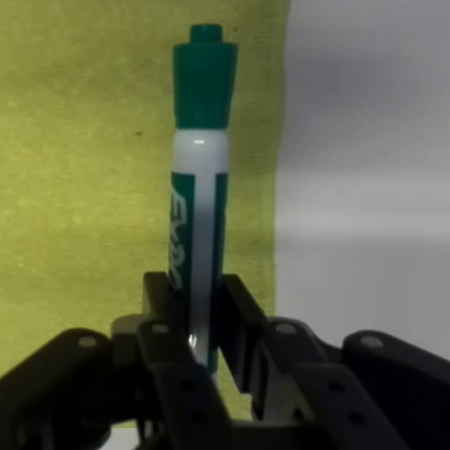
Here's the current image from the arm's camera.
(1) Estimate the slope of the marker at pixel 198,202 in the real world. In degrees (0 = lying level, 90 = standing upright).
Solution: 7 deg
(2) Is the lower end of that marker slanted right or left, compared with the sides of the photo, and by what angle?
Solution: 1 deg left
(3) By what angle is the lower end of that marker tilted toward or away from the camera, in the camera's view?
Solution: 5 deg away
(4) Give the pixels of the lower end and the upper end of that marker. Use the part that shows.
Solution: 195,372 and 202,24
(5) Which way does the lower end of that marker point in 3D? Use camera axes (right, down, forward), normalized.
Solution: (-0.03, 0.99, 0.13)
